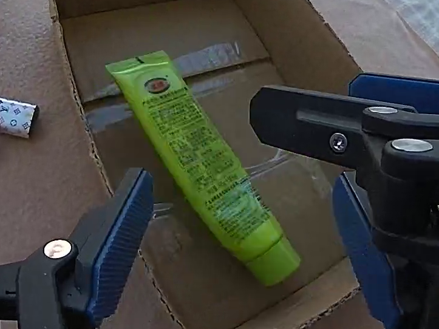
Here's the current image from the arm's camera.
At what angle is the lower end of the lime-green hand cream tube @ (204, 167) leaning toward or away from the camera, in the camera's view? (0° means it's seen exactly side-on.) 7 deg toward the camera
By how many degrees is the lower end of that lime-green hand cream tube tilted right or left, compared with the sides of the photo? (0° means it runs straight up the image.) 33 deg right
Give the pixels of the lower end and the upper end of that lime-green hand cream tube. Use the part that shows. (282, 280) and (132, 49)
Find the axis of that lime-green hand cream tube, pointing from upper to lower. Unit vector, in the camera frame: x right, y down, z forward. x=0.54, y=0.84, z=-0.09
